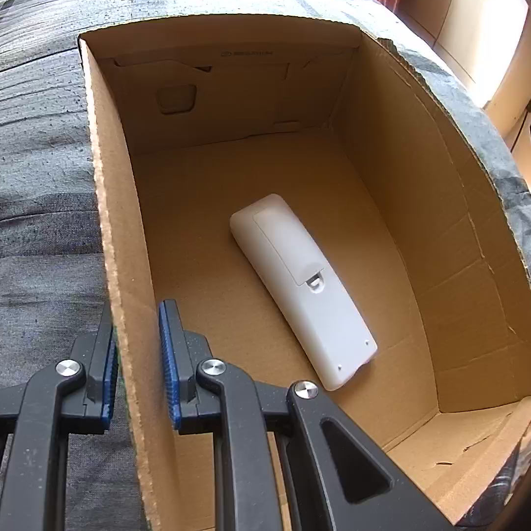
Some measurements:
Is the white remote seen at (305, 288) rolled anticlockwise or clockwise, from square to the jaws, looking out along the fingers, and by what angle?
anticlockwise by 34°

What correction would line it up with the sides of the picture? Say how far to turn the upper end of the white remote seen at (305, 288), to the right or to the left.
turn it right by 31°

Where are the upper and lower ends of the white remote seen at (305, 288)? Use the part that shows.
(248, 202) and (354, 377)

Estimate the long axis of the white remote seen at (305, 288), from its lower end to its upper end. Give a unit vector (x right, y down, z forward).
x=-0.55, y=-0.83, z=0.10

